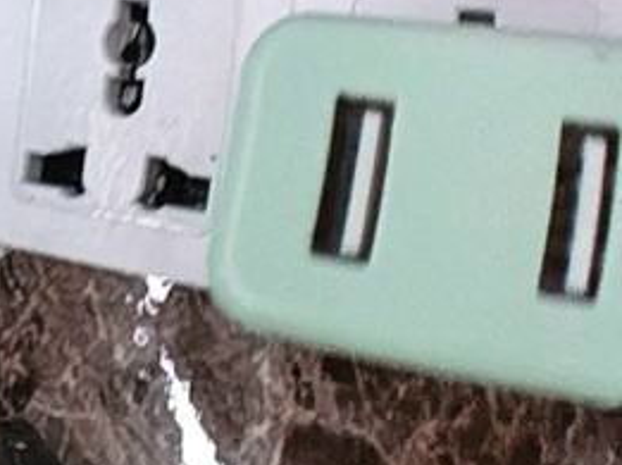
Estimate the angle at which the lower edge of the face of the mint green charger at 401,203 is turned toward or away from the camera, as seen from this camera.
Toward the camera by 1°.

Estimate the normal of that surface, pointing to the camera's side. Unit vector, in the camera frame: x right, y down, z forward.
(-0.17, 0.00, -0.98)

